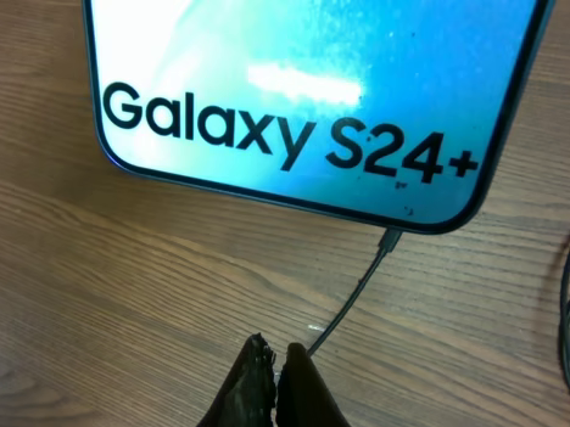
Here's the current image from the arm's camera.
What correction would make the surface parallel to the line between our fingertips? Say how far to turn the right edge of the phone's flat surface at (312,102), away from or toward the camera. turn it away from the camera by 16 deg
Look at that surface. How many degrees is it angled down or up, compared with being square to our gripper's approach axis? 0 deg
